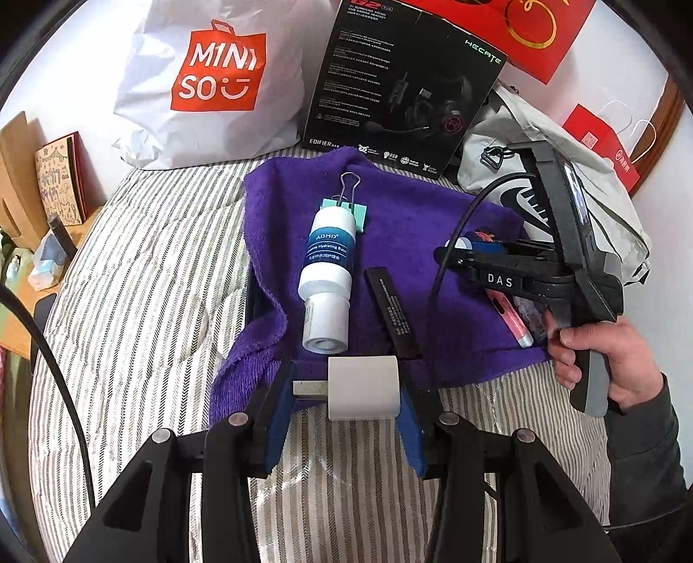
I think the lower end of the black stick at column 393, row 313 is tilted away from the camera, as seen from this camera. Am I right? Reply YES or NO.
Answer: NO
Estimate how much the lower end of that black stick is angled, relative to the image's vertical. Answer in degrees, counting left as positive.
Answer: -21
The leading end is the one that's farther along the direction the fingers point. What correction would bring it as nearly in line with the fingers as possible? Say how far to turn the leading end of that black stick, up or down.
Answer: turn it down by 47°
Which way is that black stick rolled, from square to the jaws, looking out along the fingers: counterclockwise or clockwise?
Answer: counterclockwise
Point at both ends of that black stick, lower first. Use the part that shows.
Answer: column 410, row 361 and column 374, row 265
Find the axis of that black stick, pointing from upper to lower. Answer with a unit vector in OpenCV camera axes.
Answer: (0.27, 0.82, -0.50)
